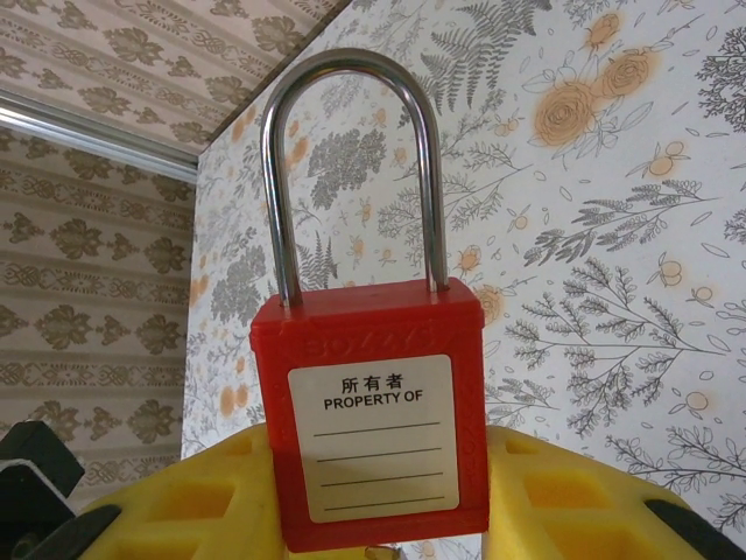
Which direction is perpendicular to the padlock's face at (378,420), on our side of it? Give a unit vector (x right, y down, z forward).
(0.01, 0.27, -0.96)

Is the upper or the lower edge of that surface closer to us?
upper

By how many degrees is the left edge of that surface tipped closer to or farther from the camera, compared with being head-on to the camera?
1° closer

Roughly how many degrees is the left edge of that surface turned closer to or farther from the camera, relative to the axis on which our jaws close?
1° closer

